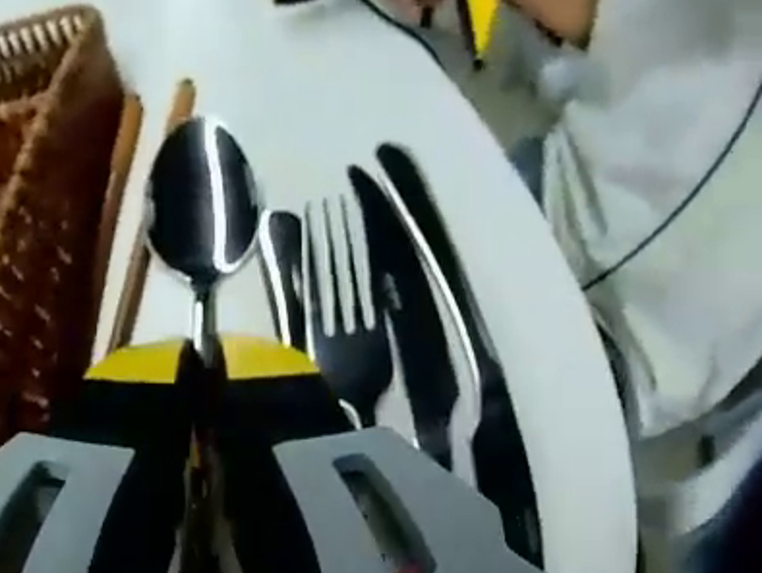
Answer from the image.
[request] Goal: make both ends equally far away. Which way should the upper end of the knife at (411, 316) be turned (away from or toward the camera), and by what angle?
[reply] turn it 21 degrees toward the camera
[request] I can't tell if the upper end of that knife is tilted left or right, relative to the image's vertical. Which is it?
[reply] left
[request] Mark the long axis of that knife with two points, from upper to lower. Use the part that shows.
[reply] (359, 163) and (443, 472)
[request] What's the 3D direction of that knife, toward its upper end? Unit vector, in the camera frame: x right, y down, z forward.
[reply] (-0.28, -0.88, 0.39)
